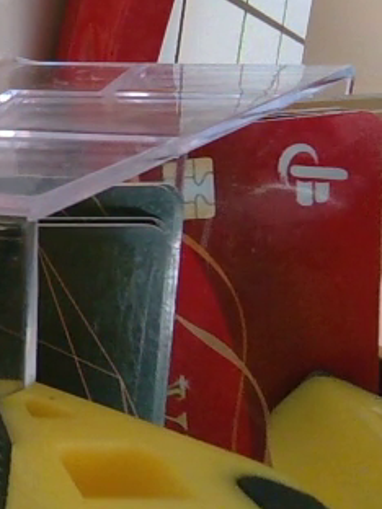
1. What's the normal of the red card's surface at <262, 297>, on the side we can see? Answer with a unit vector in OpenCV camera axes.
[0.30, 0.38, -0.87]
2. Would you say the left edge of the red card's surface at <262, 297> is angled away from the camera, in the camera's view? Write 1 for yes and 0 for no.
0
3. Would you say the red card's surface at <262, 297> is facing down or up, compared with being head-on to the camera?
Down
